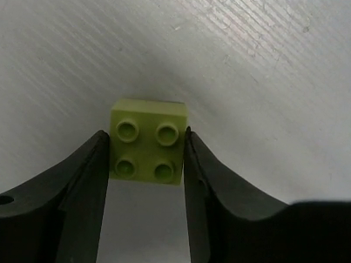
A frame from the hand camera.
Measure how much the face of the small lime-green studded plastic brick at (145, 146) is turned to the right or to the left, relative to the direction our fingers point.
0°
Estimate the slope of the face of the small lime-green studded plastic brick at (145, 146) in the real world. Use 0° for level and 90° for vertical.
1°
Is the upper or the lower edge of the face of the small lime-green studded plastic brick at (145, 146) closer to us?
upper
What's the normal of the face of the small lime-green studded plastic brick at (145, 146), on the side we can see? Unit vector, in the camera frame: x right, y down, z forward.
[0.03, 0.32, -0.95]
